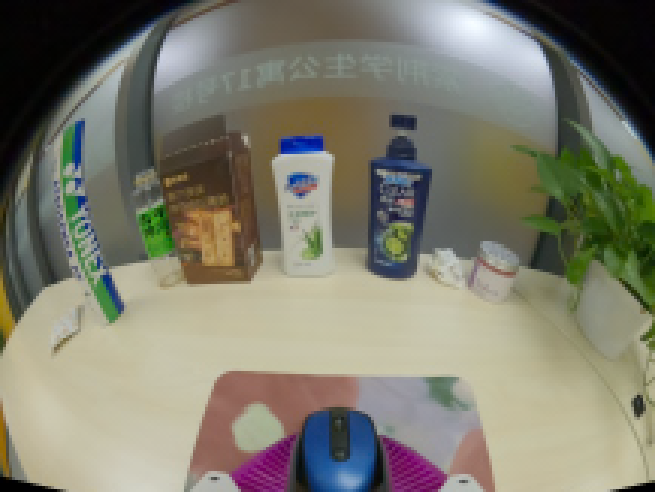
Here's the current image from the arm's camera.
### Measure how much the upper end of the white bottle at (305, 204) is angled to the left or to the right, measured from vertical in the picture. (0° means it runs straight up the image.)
4° to the left

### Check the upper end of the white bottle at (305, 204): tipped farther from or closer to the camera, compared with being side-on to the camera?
Closer to the camera

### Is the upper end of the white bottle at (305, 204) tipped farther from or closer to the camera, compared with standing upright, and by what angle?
1° farther from the camera

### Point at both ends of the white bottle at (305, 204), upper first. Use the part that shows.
(301, 136) and (310, 275)

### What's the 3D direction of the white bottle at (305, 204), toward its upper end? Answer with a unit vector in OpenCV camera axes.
[-0.04, -0.91, -0.41]

